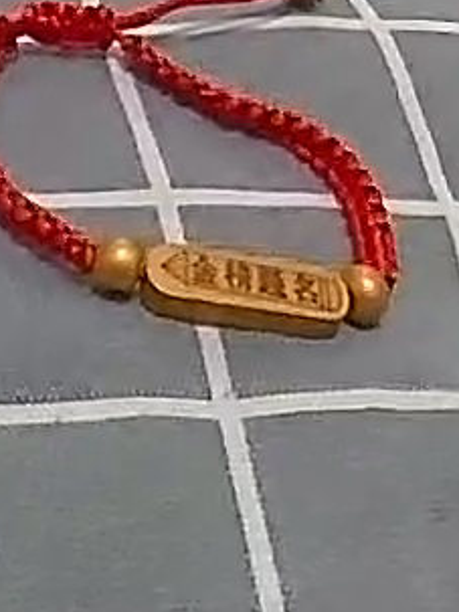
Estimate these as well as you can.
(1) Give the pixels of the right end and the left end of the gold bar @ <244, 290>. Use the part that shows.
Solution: <349, 306> and <139, 276>
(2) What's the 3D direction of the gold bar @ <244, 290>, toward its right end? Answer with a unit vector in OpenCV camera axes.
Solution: [0.95, 0.11, 0.30]
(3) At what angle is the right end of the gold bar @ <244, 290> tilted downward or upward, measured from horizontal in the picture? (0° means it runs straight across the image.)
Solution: 8 degrees down.
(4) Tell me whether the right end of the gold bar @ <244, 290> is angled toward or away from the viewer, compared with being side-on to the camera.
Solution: Away.
